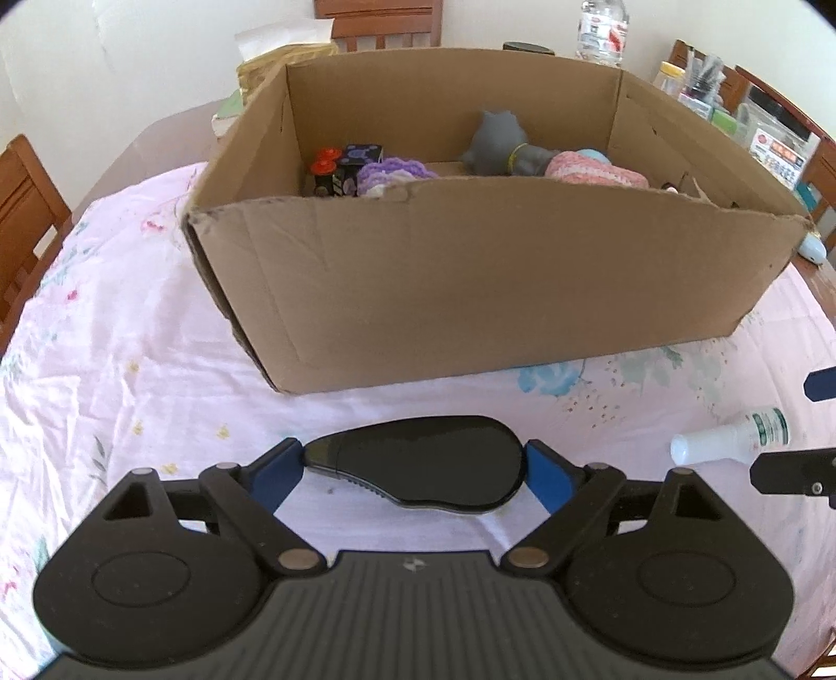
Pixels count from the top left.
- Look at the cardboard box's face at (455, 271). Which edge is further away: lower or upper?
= lower
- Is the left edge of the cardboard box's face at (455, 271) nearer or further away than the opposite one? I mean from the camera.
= nearer
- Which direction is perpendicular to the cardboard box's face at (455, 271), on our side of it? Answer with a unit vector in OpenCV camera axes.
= (0.13, 0.82, -0.56)
